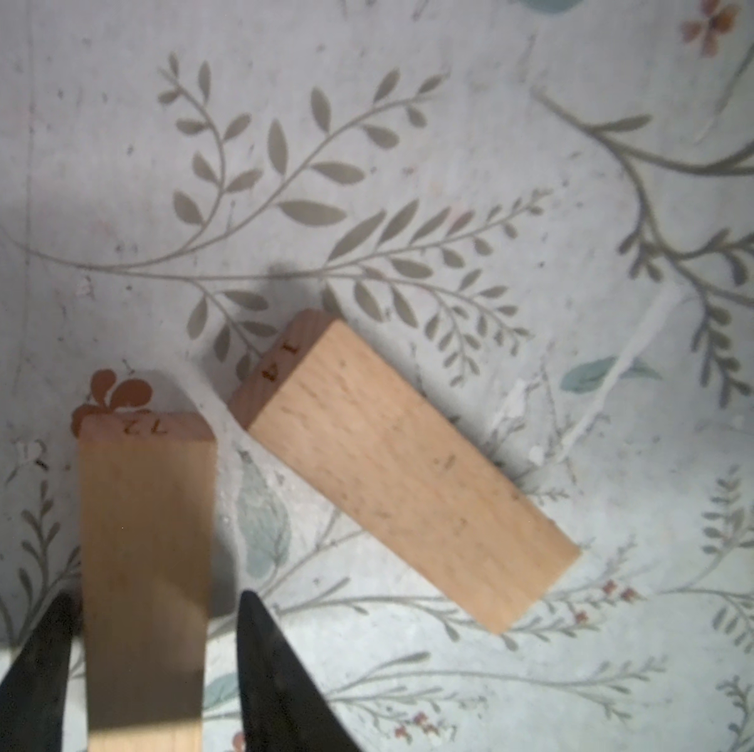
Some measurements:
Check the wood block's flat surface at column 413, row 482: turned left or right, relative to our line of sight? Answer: right
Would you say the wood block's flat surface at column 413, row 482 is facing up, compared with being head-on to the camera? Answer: no
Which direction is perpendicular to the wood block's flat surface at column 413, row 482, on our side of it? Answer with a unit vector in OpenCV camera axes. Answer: [0.51, 0.27, -0.82]
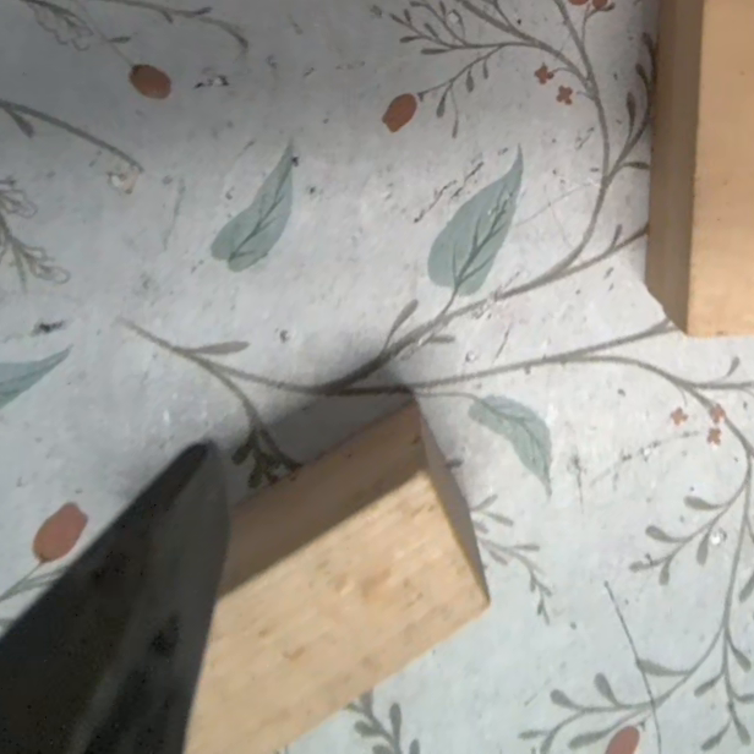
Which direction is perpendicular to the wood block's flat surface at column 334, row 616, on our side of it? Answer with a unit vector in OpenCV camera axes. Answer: [0.05, 0.40, -0.92]
